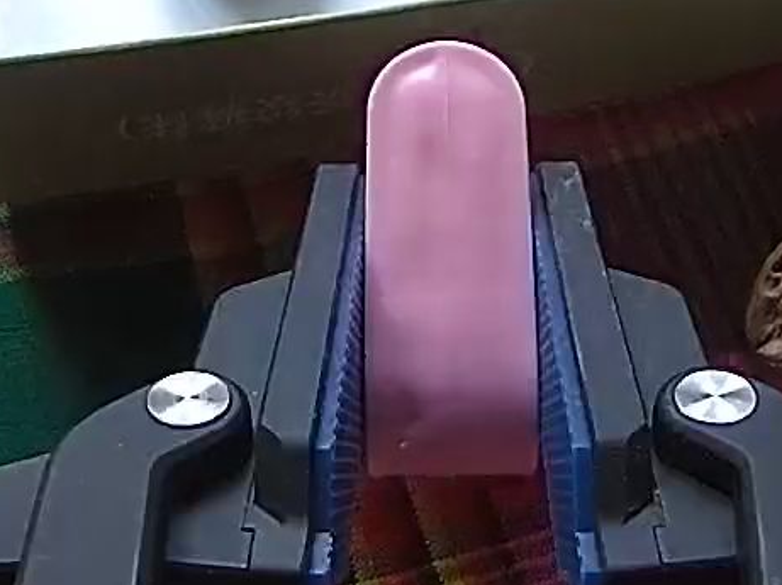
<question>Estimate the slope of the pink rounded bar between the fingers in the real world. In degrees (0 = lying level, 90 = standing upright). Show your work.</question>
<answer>Ends: upper (454, 43); lower (440, 476)
Axis, lower to upper (right, down, forward): [0.05, -0.97, 0.24]
Up: [0.10, -0.35, -0.93]
Result: 7°</answer>
